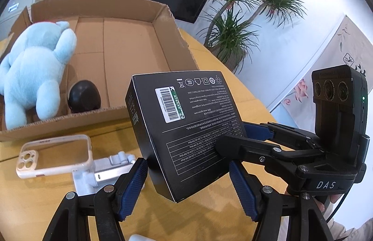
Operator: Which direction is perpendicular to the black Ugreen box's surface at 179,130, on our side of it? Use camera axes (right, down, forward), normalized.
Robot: [0.46, -0.25, -0.85]
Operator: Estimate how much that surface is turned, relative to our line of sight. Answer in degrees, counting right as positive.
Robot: 25
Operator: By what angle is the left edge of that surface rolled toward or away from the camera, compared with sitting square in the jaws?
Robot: 27 degrees toward.
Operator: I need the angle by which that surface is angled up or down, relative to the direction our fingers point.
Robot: 31 degrees up.
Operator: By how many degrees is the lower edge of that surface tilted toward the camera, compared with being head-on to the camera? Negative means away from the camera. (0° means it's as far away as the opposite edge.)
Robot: 12
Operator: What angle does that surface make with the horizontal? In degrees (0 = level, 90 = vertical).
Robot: 22 degrees.
